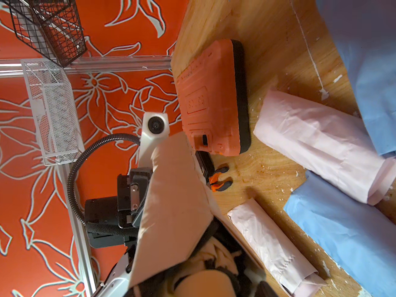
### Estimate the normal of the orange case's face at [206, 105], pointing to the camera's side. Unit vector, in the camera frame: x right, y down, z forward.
[-0.92, 0.17, -0.36]

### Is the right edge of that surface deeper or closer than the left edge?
closer

